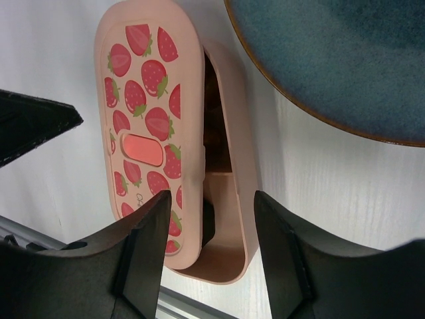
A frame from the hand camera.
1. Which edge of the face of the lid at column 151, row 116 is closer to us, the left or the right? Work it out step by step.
Normal (right, down, forward): x=-0.54, y=0.27, z=-0.80
Result: the right edge
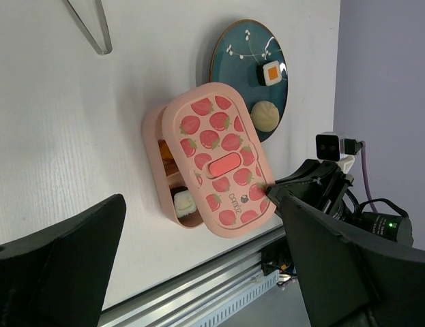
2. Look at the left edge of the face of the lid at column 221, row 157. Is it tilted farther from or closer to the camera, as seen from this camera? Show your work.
Normal (right, down, forward): x=0.31, y=0.12, z=-0.94
Result: closer to the camera
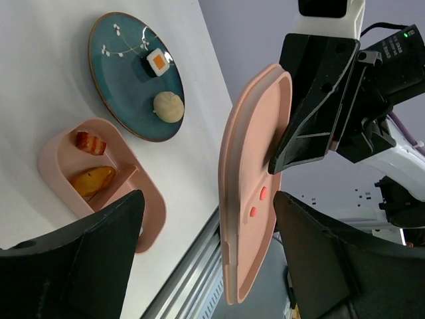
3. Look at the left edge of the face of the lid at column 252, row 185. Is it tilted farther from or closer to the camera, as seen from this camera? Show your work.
Normal (right, down, forward): x=0.90, y=0.20, z=-0.39
Result: closer to the camera
